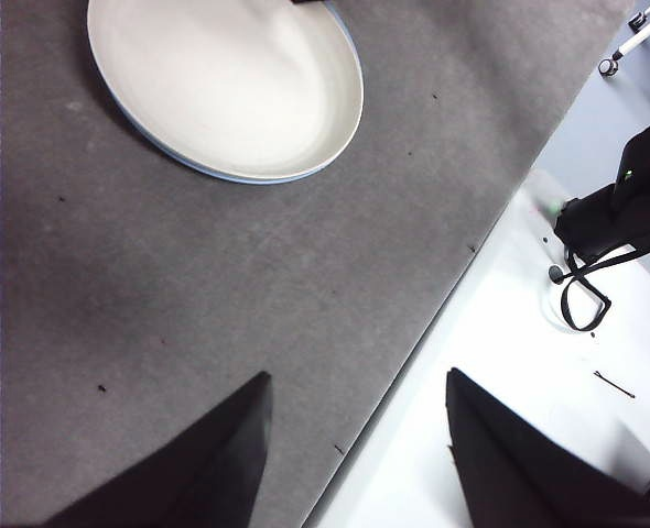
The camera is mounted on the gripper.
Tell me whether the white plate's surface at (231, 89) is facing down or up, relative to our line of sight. up
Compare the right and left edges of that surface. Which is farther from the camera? the right edge
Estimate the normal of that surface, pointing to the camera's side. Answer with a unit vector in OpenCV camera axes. (0.42, -0.31, -0.85)
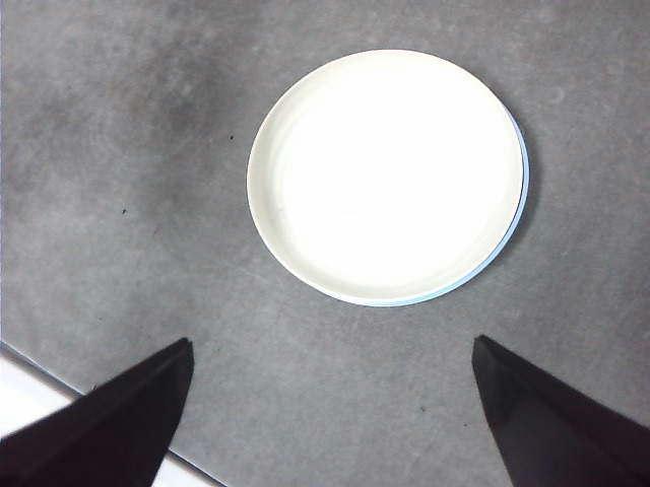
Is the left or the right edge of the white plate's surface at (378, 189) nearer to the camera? the right edge
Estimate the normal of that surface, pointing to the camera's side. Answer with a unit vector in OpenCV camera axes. (-0.24, -0.29, -0.93)
